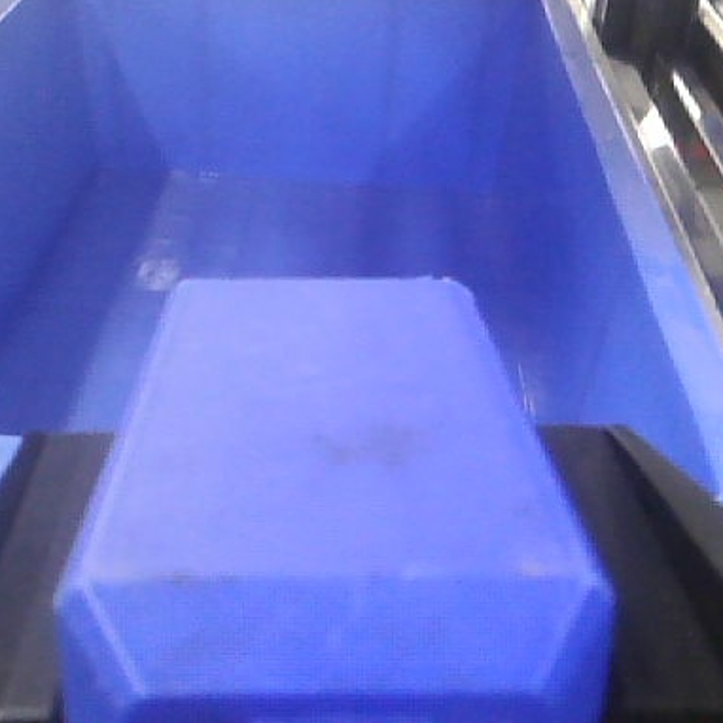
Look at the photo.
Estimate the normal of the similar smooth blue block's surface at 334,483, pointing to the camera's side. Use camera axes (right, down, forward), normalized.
(0.02, -0.86, -0.51)
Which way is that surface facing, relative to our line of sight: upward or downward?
upward
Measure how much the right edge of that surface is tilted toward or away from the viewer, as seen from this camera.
1 degree away from the viewer
